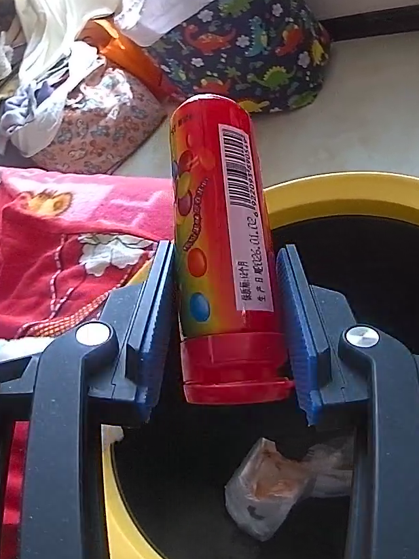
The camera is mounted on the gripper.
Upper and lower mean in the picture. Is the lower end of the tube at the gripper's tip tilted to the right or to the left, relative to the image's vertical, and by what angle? 4 deg right
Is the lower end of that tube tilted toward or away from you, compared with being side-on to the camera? toward
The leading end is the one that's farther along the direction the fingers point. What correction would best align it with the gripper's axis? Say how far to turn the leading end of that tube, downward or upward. turn it 44 deg down
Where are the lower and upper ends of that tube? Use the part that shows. column 236, row 406 and column 213, row 93
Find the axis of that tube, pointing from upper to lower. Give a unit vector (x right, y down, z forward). (0.06, 0.97, -0.25)
